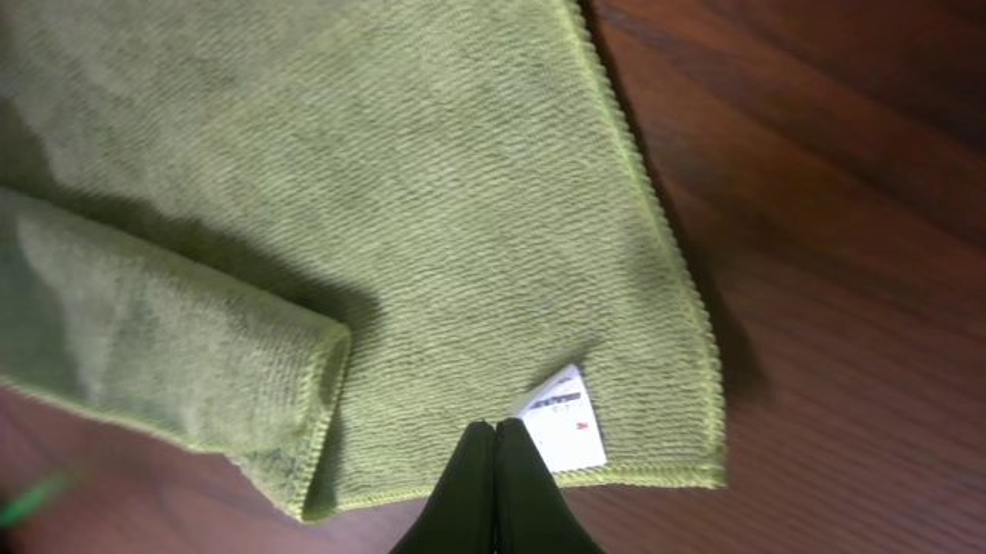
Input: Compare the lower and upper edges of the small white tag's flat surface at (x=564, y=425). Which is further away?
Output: Lower.
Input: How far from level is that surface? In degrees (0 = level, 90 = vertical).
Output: 8°.
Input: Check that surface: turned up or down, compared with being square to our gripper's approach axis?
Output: Up.
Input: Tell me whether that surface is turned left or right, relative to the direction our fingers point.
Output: Left.
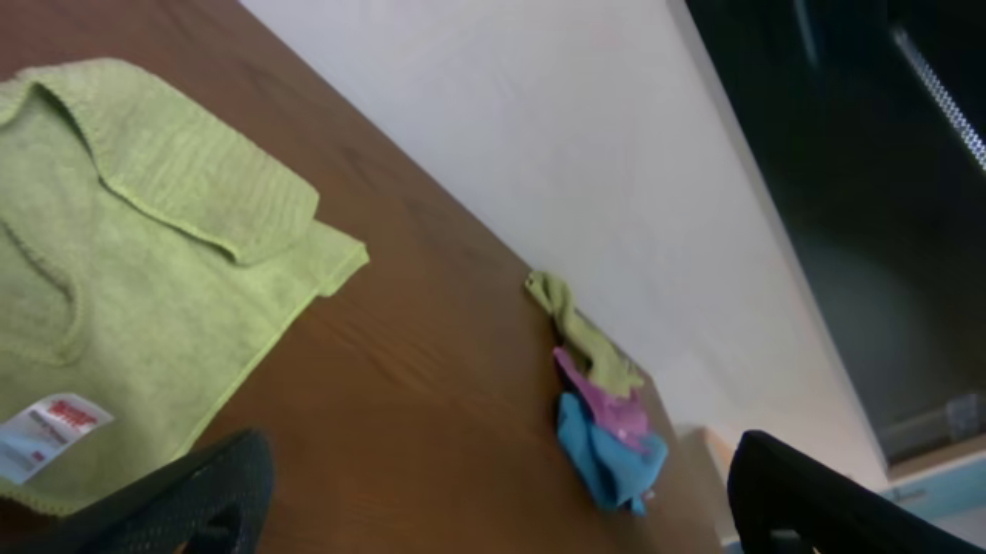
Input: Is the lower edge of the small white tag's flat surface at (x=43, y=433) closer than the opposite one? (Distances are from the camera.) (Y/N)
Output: Y
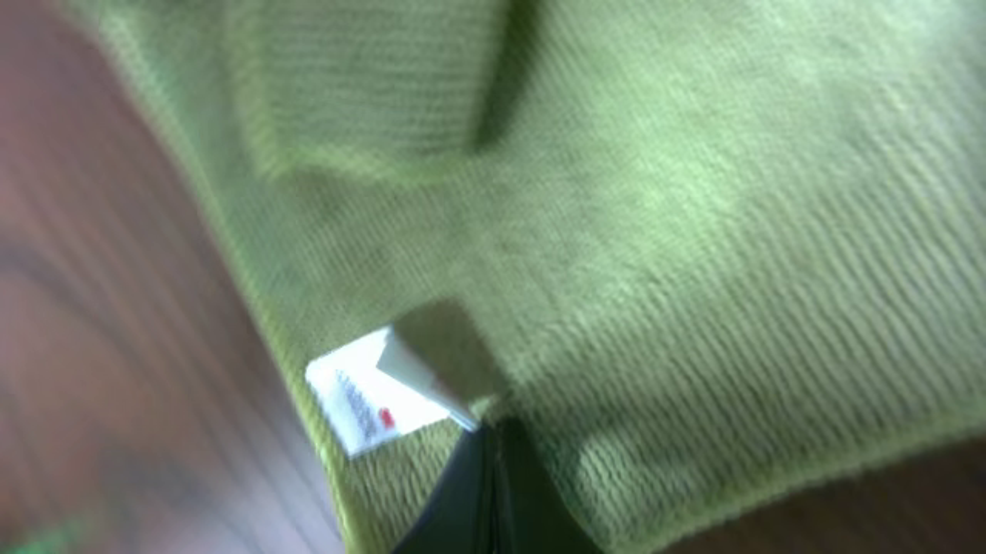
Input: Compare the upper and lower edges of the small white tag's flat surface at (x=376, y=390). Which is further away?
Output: Lower.
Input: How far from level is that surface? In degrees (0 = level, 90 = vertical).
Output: 4°.
